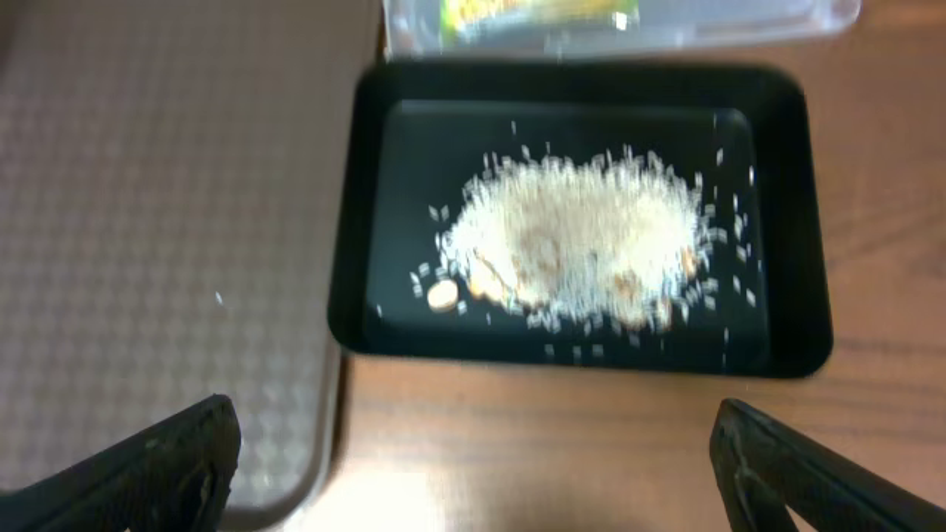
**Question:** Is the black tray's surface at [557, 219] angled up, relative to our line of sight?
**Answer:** yes

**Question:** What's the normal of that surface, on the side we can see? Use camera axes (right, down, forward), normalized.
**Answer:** (-0.05, -0.21, -0.98)

